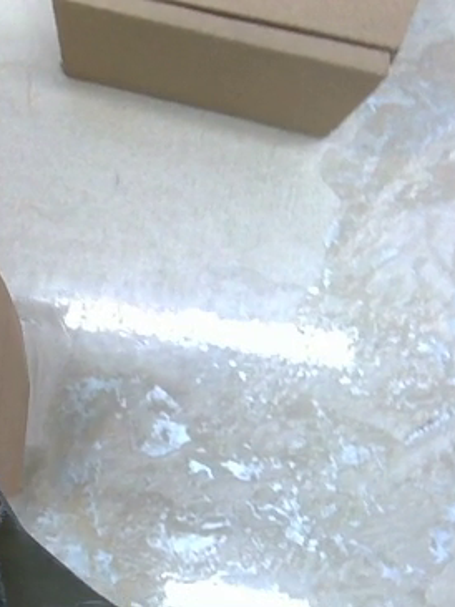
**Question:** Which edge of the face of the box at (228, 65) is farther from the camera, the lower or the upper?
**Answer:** lower

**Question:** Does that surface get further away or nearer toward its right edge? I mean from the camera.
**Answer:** nearer

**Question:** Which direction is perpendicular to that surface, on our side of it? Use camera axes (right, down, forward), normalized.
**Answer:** (-0.31, 0.94, -0.12)

